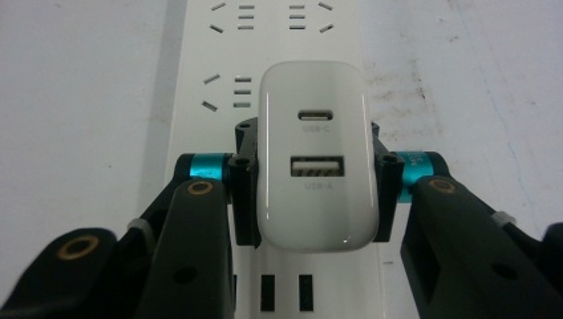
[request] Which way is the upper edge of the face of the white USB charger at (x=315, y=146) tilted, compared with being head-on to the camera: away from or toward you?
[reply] Away.
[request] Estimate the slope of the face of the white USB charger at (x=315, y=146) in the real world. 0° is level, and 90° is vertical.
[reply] 3 degrees.
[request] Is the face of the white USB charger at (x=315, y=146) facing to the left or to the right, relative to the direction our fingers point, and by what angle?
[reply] Left by 2 degrees.
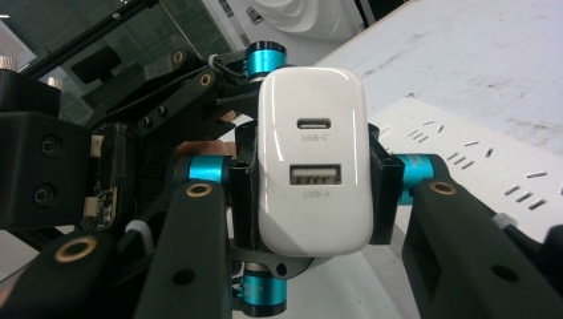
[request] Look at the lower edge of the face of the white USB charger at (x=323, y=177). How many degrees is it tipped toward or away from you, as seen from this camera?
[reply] Toward by 4 degrees.
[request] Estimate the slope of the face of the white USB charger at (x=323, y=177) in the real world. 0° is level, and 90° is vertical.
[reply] 60 degrees.
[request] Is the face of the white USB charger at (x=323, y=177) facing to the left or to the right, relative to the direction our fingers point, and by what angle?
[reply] Right by 5 degrees.
